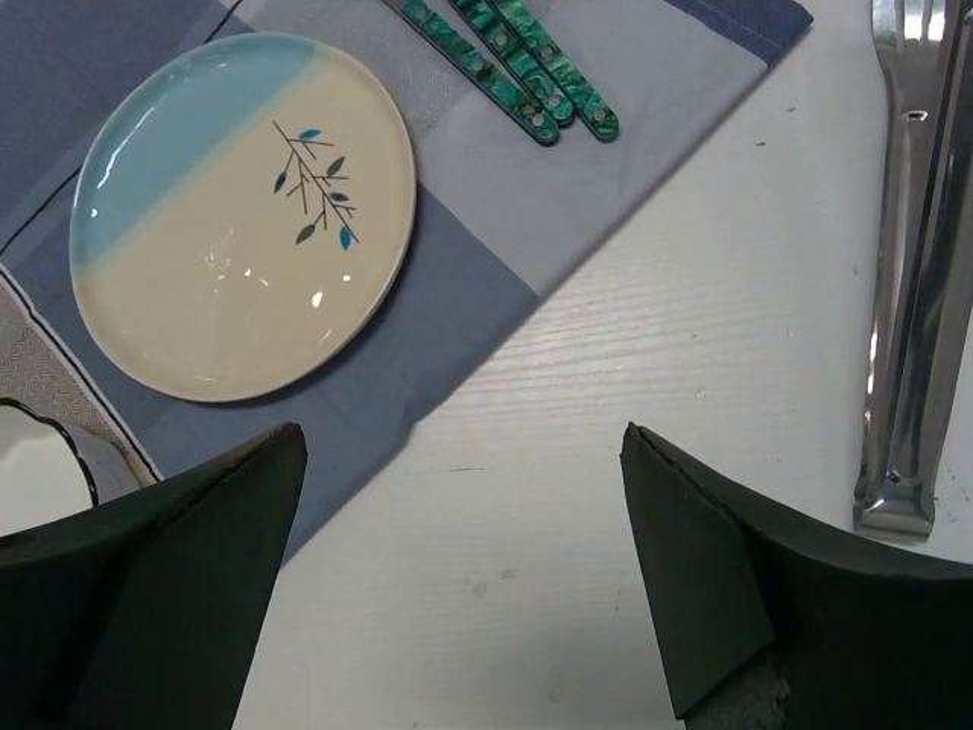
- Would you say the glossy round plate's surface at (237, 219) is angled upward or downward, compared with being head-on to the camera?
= Up.
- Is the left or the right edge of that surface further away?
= Left.
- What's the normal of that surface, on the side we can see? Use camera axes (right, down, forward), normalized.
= x=-0.21, y=-0.17, z=-0.96
